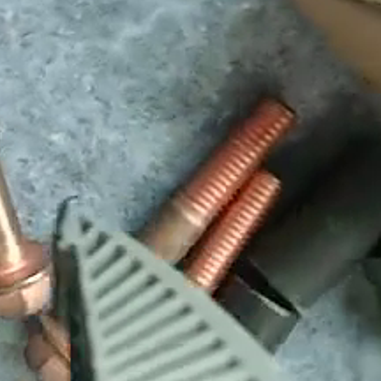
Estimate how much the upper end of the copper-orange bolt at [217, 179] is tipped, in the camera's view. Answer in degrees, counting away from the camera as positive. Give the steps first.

Ends: upper [283, 104]; lower [153, 252]
Axis, lower to upper (right, down, forward): (0.65, -0.76, -0.03)
Result: 0

